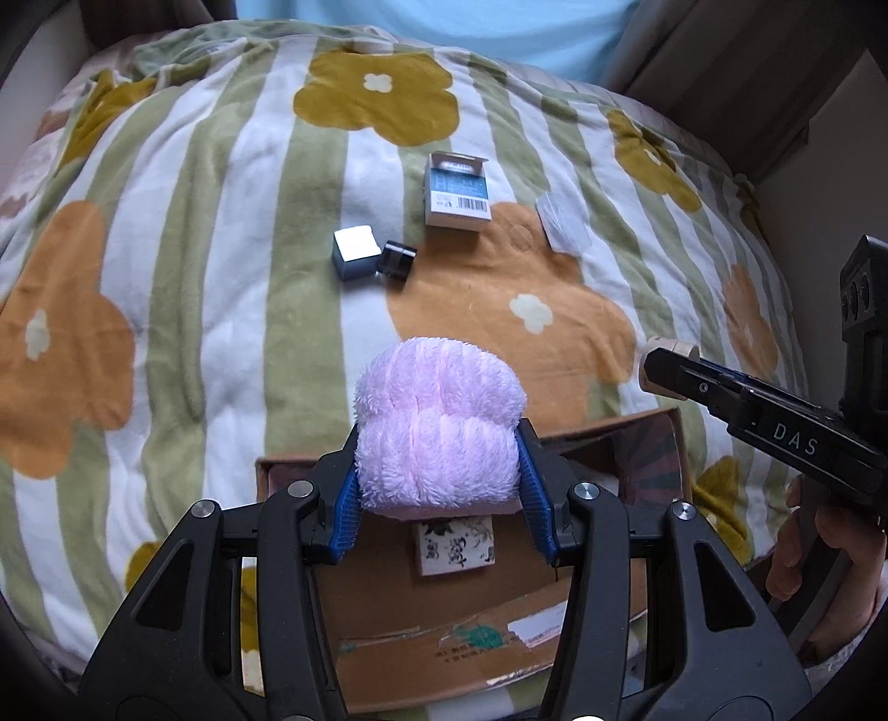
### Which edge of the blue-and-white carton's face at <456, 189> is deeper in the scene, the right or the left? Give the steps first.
Normal (right, down, forward): (0.28, -0.20, -0.94)
Result: Right

